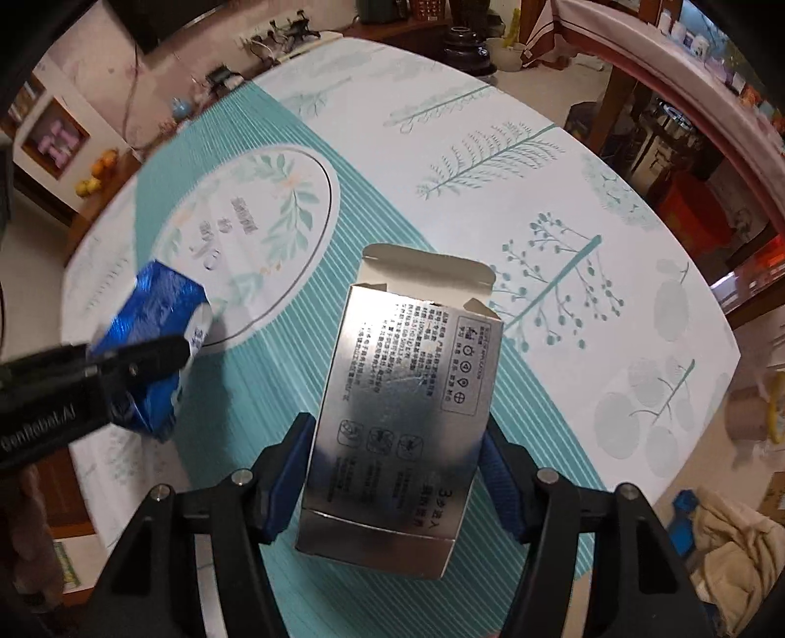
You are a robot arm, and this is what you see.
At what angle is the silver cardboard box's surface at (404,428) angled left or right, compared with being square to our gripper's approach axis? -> Left by 2 degrees.
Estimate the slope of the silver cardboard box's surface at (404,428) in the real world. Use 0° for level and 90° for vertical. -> 7 degrees.
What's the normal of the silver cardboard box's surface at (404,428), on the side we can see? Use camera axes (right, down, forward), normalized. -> (-0.03, -0.25, -0.97)
